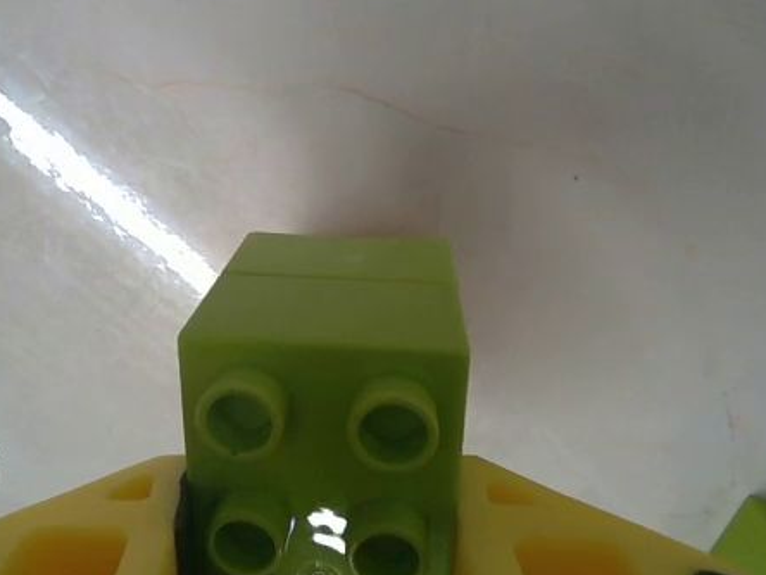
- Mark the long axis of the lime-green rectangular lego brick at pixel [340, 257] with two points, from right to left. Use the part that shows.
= [457, 262] and [225, 253]
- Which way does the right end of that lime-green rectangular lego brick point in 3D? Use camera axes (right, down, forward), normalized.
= x=1.00, y=0.04, z=0.08
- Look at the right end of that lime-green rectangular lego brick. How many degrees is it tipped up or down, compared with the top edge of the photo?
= 2 degrees down
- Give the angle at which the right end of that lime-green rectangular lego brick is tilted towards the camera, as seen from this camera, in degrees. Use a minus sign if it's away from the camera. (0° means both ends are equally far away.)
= -1
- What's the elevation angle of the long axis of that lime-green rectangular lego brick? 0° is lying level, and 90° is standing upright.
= 5 degrees
